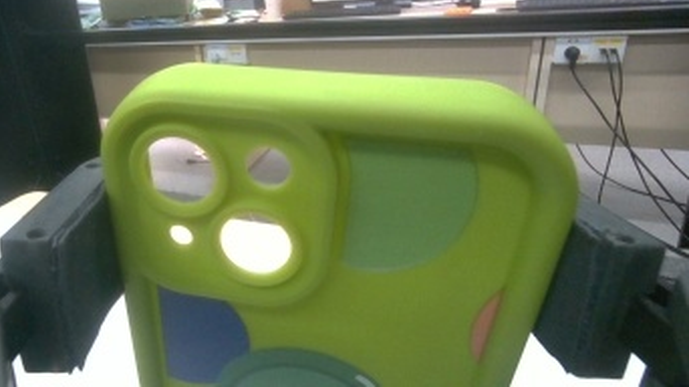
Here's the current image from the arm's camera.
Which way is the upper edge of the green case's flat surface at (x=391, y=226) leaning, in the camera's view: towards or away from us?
towards us
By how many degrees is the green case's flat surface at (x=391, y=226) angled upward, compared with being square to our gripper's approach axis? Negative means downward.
-3
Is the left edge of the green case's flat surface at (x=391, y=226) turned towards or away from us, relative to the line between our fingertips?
away from us
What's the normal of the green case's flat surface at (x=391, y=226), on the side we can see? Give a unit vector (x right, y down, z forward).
(0.01, 0.43, -0.90)
